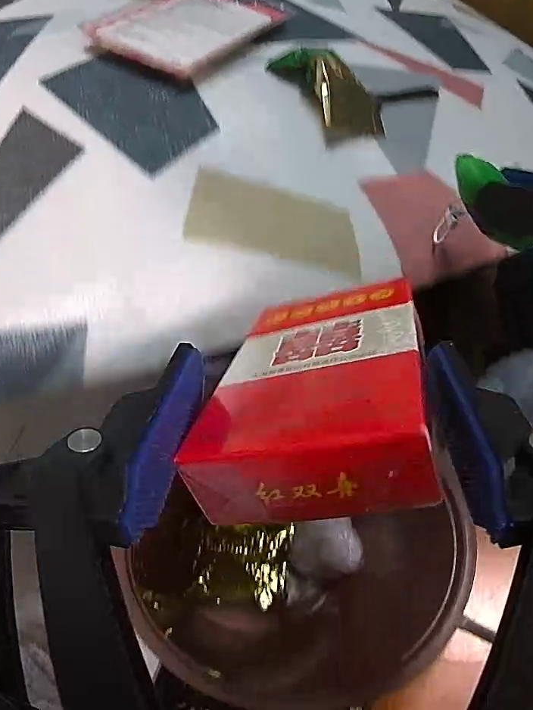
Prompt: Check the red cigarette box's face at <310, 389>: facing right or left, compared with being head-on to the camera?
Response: left

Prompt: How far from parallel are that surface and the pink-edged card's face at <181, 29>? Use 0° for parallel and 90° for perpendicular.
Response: 43 deg

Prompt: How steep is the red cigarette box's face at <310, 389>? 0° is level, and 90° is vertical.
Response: 44 deg

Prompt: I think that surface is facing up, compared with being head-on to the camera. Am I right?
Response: yes

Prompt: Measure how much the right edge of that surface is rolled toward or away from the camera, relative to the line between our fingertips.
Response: 15 deg toward the camera

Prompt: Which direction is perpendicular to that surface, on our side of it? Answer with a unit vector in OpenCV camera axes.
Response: x=-0.28, y=-0.85, z=-0.45

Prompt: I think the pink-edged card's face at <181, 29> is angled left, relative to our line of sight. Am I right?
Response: no

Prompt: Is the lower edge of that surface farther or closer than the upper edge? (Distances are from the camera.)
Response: closer

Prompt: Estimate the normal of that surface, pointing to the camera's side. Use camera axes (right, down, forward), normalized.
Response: x=0.16, y=-0.45, z=-0.88

